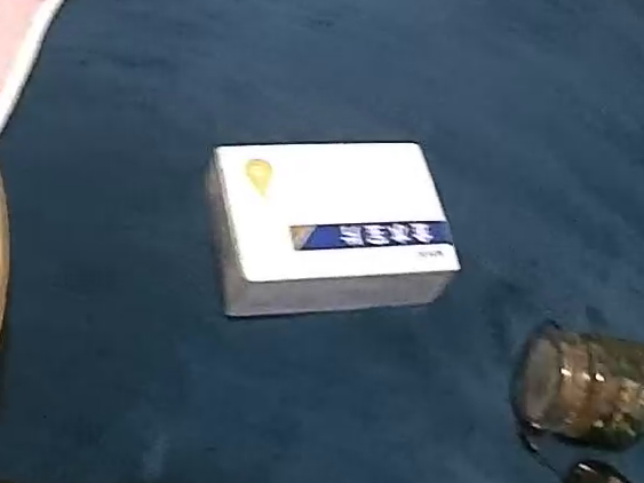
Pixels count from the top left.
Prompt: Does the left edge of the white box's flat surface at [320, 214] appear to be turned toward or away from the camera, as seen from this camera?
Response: toward

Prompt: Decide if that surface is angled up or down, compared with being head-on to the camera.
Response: up

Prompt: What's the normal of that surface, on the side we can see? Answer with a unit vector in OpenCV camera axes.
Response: x=0.33, y=-0.46, z=-0.82

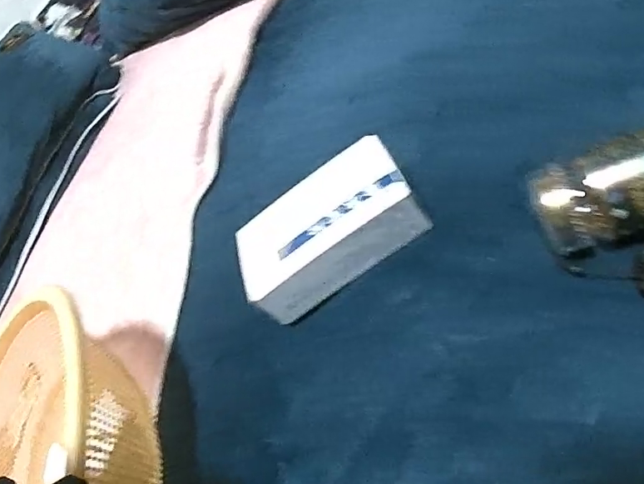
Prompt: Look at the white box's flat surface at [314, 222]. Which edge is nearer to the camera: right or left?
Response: right

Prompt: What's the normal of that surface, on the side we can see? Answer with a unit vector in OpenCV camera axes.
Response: x=-0.55, y=-0.49, z=-0.67

